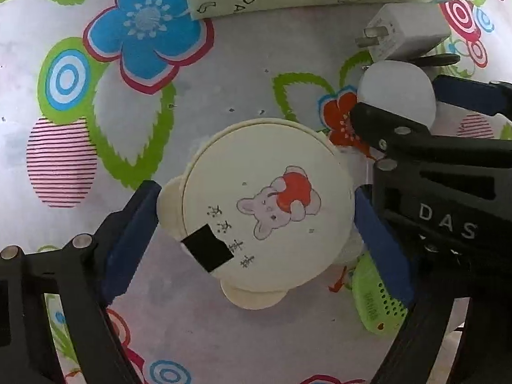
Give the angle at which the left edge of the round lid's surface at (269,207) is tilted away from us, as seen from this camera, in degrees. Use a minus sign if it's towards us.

-7

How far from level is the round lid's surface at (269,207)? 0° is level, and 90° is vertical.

2°

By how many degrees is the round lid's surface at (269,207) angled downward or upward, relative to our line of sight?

4° downward

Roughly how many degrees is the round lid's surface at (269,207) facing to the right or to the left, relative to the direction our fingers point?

3° to the right

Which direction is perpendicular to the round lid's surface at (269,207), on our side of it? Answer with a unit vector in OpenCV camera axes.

x=0.07, y=0.01, z=-1.00

